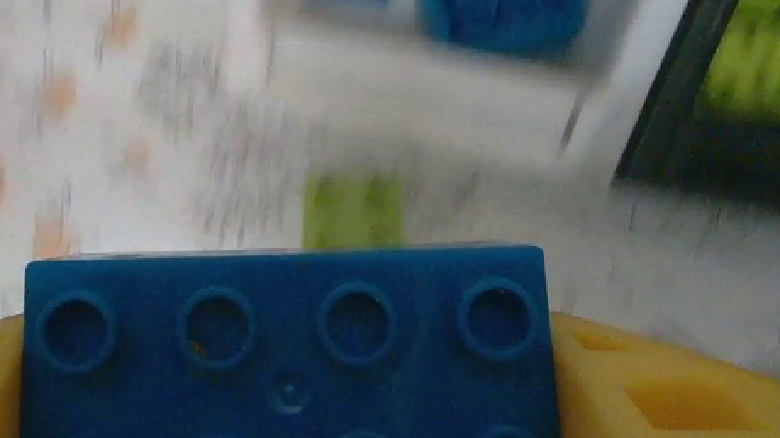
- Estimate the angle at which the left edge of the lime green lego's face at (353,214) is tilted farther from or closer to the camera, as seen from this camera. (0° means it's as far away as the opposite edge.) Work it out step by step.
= Normal (right, down, forward): x=0.07, y=-0.27, z=-0.96
Result: 1° closer
